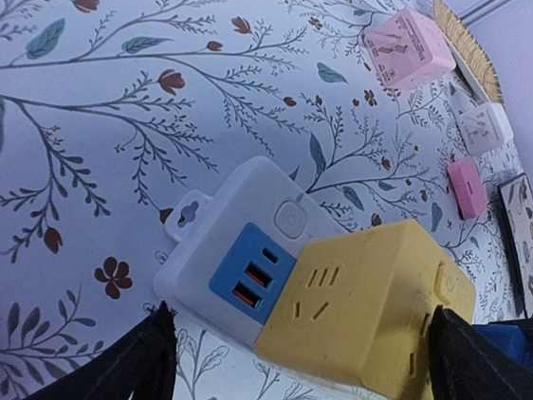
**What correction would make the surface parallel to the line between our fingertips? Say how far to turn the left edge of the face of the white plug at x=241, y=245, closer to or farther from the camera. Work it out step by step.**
Normal (right, down, forward): (0.50, -0.23, -0.83)
Line between the fingertips: (0.99, 0.00, -0.11)
Result: Turn it farther from the camera by 36°

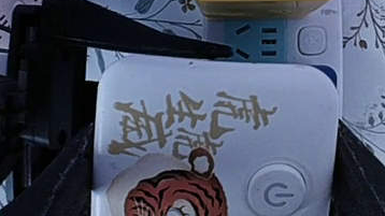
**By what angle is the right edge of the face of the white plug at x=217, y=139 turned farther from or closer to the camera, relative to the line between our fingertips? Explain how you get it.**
Normal (right, down, forward): (-0.07, 0.23, -0.97)
Line between the fingertips: (1.00, -0.01, -0.05)
Result: Closer by 1°

